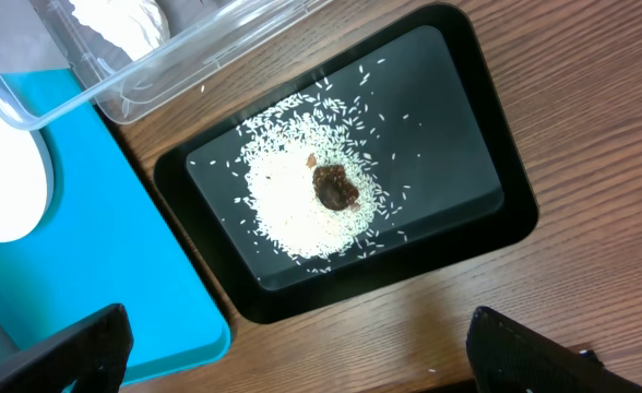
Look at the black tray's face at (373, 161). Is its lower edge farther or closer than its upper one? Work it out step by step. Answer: Normal (right, down, forward): (-0.11, 0.36, -0.93)
Result: farther
